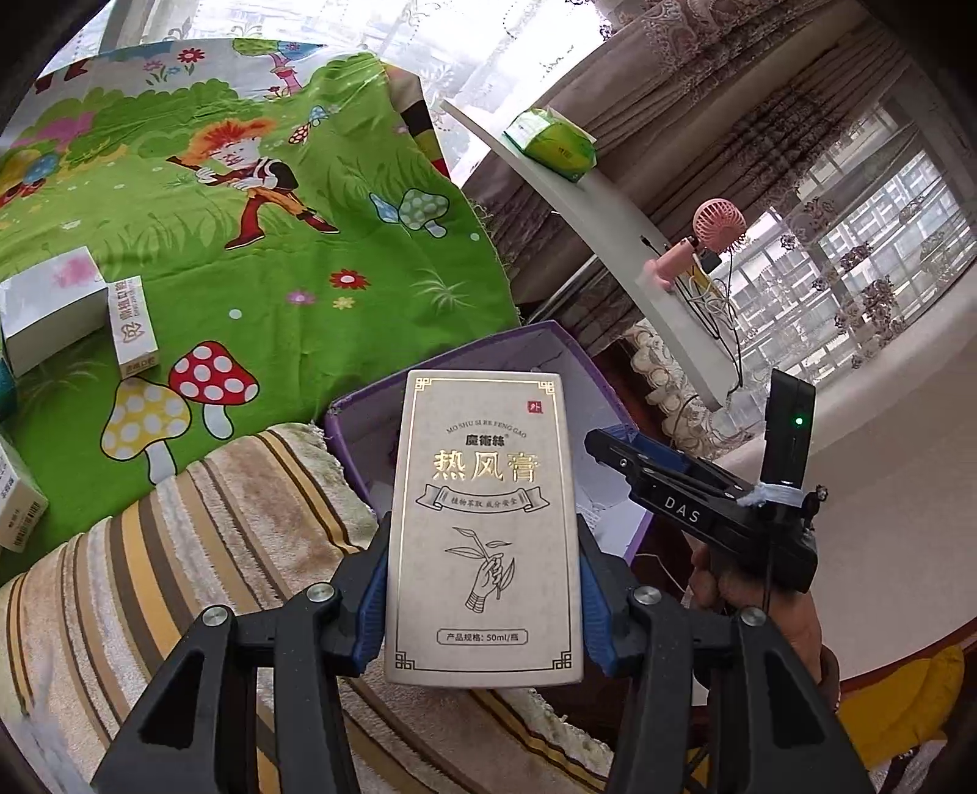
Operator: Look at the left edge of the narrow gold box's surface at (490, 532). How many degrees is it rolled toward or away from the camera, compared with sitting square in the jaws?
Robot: toward the camera by 2 deg
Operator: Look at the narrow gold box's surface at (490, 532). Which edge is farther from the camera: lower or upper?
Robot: the upper edge
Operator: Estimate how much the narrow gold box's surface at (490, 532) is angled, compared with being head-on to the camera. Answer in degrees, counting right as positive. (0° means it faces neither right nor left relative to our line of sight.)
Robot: 4
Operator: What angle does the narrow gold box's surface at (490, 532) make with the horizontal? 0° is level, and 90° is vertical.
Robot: 28 deg
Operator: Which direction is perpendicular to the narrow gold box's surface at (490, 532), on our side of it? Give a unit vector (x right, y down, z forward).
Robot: (0.06, -0.49, -0.87)
